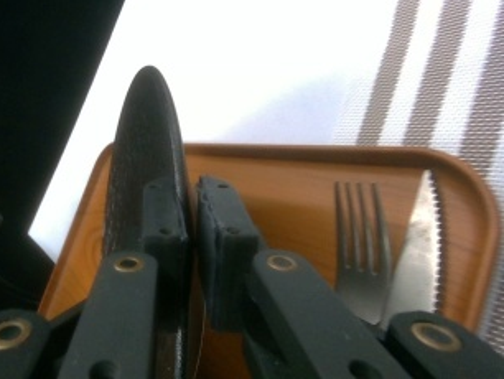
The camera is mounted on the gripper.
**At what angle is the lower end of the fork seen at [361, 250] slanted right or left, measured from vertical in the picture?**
Right by 3 degrees

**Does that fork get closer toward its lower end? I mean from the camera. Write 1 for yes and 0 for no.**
1

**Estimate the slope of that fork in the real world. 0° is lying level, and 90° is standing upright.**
1 degree

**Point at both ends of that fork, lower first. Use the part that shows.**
[365, 323] and [357, 182]

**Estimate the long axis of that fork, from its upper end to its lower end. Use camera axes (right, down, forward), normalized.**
(-0.06, 0.91, -0.41)

